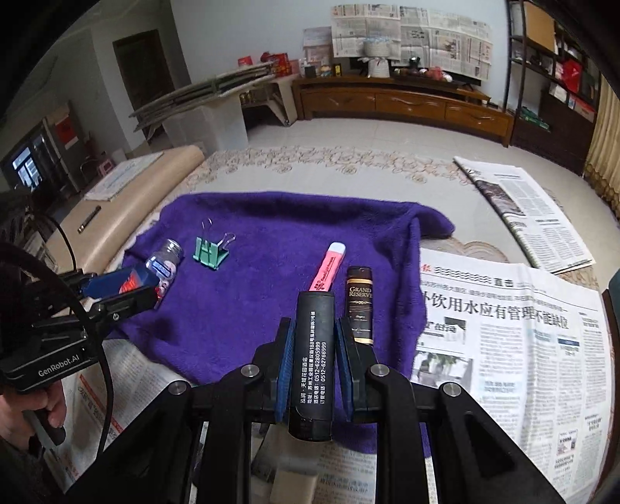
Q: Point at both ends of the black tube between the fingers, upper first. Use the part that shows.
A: (318, 283) and (309, 441)
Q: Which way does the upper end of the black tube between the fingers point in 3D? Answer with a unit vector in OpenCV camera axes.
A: (0.07, -0.80, 0.60)
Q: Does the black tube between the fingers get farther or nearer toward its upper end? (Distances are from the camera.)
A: Farther.
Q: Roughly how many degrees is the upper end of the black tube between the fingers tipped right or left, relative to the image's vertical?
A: Right by 3°.
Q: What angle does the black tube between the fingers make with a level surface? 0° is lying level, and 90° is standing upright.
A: 5°.
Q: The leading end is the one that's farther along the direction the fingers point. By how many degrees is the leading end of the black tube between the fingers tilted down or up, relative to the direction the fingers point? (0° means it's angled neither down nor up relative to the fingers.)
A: Up by 41°.
